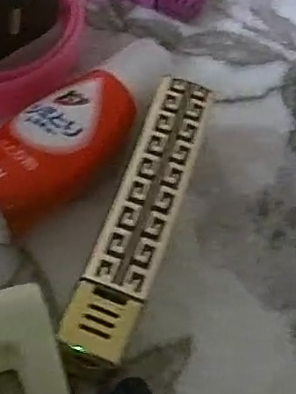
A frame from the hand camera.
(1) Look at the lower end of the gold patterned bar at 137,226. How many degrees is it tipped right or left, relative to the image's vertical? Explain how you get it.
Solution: Ends: lower 78,371; upper 187,80
Result: left by 20°
